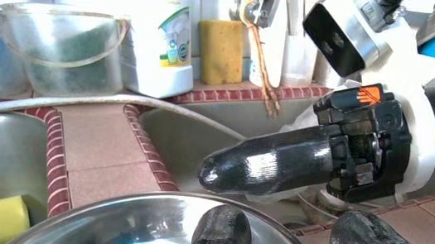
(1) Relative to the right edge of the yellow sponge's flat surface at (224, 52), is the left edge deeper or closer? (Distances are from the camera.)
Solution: closer
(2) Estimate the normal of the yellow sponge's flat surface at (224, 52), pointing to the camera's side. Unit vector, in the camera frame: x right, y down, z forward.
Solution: [0.40, 0.26, -0.88]
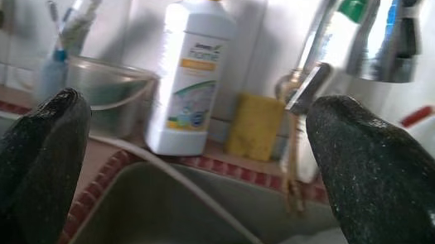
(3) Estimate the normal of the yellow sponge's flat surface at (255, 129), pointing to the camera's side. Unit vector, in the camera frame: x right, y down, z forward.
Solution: [0.01, 0.27, -0.96]
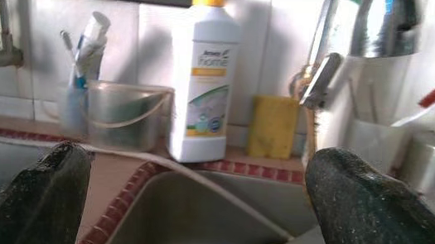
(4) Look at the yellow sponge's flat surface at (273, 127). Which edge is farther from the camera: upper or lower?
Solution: the lower edge
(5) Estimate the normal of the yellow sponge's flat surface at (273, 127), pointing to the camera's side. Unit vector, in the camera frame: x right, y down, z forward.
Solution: [-0.04, 0.22, -0.97]
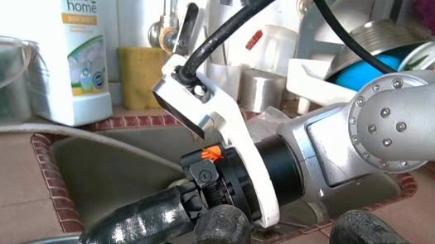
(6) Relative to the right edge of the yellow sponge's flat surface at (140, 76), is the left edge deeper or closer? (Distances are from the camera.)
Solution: closer
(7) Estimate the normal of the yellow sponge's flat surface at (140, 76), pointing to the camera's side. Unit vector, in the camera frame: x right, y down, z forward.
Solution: [0.50, 0.22, -0.84]
